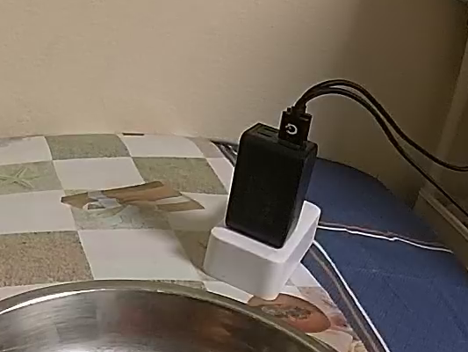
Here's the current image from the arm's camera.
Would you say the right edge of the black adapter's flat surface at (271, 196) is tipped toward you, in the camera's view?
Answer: Yes
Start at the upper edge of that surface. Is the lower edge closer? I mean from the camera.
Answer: No
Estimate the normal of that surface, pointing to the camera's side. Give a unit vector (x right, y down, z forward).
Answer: [-0.27, 0.31, -0.91]
